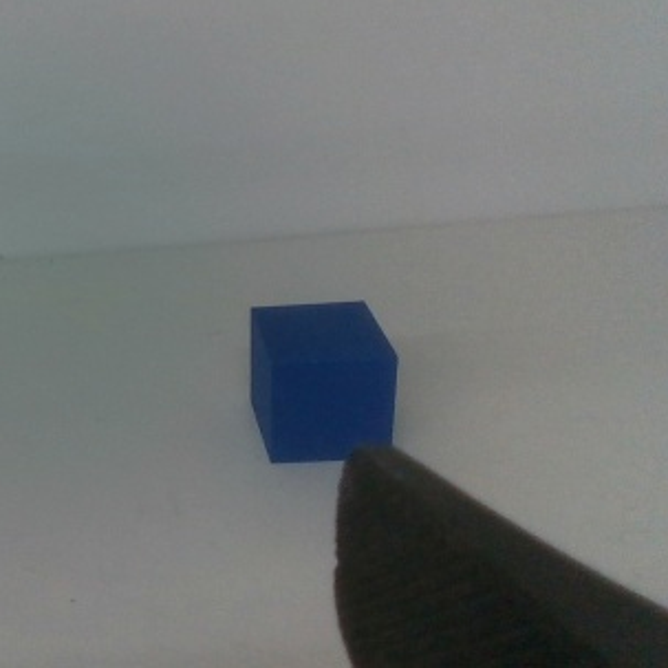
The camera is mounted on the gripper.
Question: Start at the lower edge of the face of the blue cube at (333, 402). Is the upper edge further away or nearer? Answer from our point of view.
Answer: Nearer.

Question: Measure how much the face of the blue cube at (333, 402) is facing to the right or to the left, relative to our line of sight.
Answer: 16 degrees right.

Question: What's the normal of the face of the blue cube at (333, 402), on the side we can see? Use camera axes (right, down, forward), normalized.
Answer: x=0.23, y=0.52, z=-0.82

